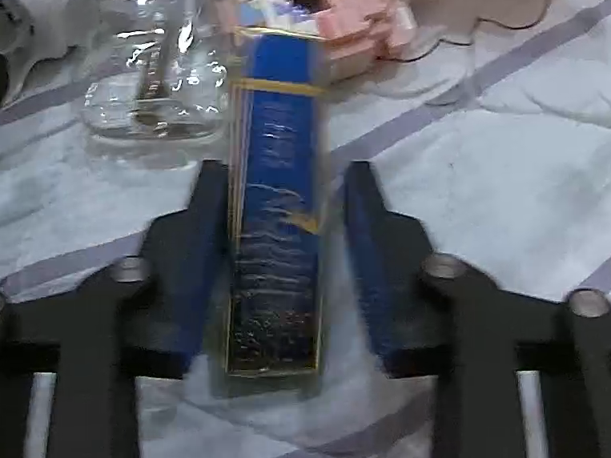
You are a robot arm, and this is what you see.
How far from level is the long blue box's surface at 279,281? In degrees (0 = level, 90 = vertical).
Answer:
21°
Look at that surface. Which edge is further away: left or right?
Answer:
Right
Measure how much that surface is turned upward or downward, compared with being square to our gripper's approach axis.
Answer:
Up by 38°
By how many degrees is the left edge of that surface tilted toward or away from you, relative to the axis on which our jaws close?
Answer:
Toward by 9°
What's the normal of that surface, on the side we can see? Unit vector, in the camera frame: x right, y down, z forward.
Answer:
[0.20, -0.06, -0.98]
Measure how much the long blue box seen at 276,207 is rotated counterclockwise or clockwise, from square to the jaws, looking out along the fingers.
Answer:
CW by 1°
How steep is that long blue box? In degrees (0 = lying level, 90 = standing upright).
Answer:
10°
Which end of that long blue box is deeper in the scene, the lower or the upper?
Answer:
Upper
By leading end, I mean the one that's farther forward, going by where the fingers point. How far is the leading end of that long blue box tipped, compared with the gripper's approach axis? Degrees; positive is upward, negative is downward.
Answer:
48
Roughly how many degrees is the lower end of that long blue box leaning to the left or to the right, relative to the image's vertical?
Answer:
Left by 1°
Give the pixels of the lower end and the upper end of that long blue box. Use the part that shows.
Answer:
273,383 and 281,29
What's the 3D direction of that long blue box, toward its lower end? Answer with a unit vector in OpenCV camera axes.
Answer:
[-0.01, 0.99, -0.11]
